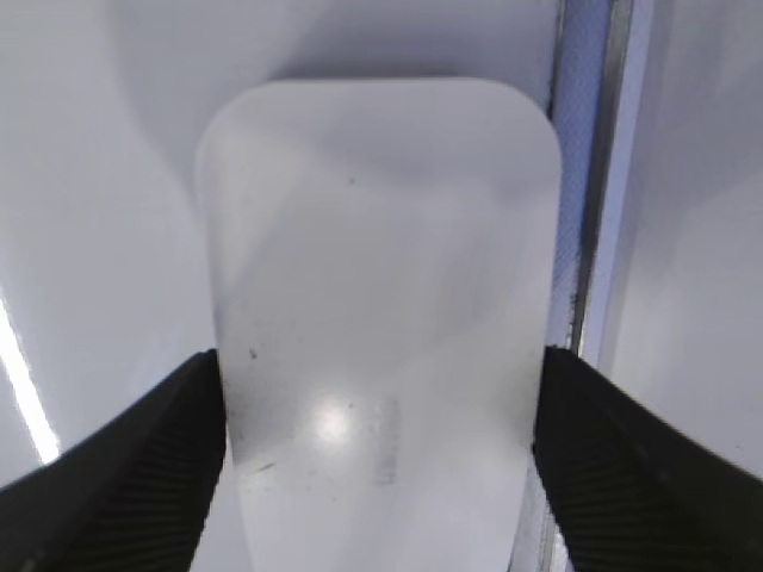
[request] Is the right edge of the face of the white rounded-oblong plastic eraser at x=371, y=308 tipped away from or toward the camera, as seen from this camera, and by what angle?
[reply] away by 1°
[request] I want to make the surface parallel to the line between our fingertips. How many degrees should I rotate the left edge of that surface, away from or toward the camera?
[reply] turn it away from the camera by 1°
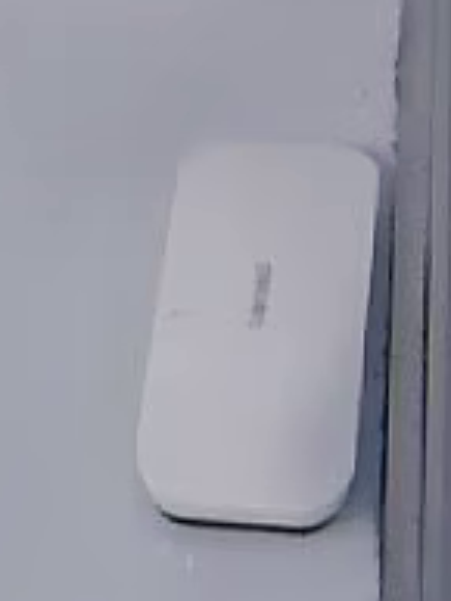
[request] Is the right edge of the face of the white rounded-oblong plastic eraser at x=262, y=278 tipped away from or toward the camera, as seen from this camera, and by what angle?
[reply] 0°
